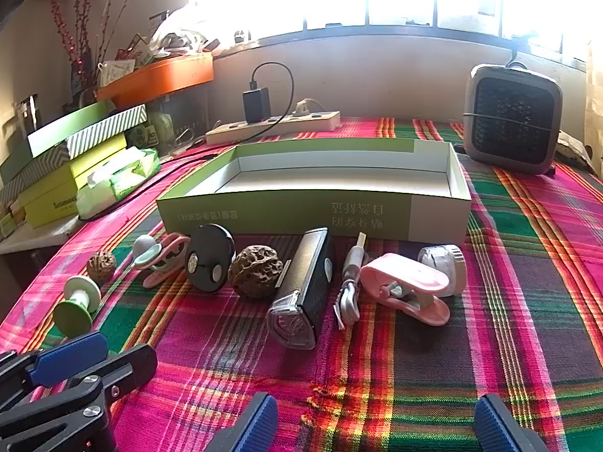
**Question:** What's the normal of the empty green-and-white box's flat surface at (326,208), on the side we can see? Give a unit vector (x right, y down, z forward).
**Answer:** x=-0.30, y=0.51, z=-0.81

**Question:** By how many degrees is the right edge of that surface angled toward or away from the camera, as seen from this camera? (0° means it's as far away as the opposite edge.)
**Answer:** toward by 16 degrees

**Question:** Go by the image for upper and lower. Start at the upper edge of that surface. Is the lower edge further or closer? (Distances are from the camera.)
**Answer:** further

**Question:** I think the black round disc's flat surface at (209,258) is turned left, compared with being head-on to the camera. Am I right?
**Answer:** yep

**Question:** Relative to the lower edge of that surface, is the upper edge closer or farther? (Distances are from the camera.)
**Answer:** farther

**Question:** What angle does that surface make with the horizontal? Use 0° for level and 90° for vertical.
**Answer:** 50 degrees

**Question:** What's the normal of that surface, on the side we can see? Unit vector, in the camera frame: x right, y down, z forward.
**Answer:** x=-0.53, y=-0.20, z=-0.82

